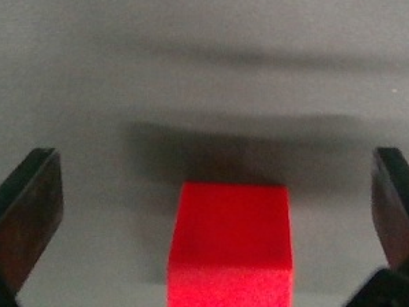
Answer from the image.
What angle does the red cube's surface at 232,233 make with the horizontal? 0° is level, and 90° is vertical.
89 deg

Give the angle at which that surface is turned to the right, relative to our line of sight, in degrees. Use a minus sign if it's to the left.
3

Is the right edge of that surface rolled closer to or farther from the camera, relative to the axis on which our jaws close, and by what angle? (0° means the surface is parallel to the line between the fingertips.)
3 deg farther

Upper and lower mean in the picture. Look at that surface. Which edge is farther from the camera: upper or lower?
upper

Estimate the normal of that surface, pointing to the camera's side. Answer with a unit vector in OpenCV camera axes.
[0.02, -0.84, -0.54]

